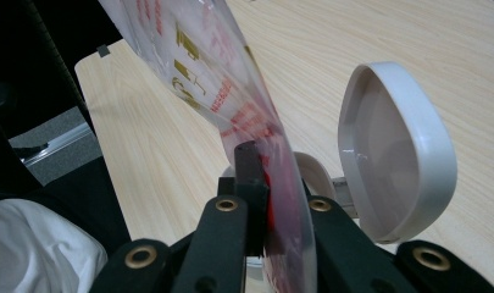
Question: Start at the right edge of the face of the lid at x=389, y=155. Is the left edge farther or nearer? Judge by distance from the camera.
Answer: Farther.

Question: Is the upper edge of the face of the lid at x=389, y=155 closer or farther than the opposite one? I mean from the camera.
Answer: Closer.

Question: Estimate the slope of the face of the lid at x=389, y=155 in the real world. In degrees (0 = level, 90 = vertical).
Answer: 87 degrees.

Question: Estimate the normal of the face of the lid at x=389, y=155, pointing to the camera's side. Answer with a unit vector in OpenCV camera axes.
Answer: [-0.99, 0.10, 0.07]

